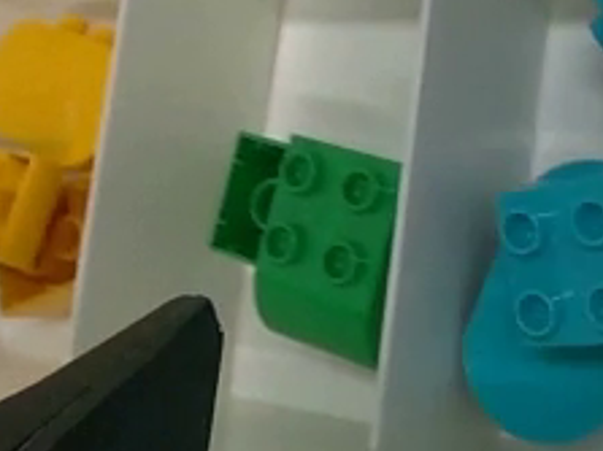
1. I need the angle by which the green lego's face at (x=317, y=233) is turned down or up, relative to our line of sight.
Up by 6°
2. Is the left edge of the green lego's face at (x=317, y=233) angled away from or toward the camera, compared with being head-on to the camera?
Away from the camera
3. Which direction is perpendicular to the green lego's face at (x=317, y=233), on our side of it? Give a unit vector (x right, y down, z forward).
[-0.59, -0.09, -0.80]
